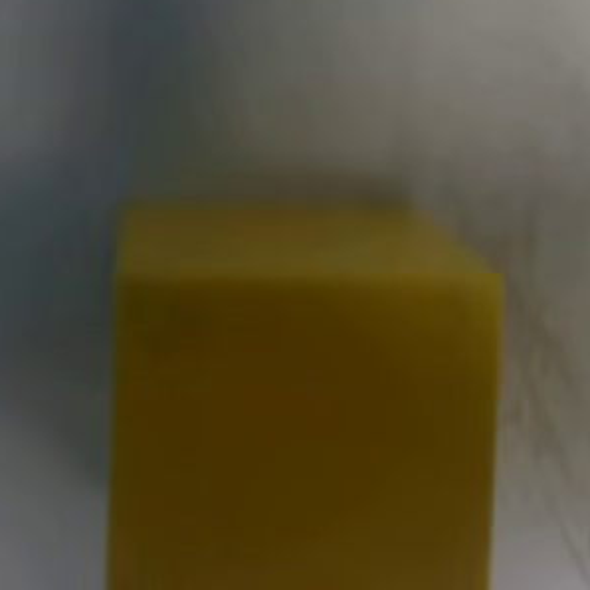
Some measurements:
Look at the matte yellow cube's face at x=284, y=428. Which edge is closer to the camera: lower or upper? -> The upper edge
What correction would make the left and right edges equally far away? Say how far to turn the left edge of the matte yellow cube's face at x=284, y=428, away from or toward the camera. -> Turn it 7 deg away from the camera
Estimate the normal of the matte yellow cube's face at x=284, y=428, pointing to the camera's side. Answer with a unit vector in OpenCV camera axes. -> x=0.13, y=0.23, z=-0.97
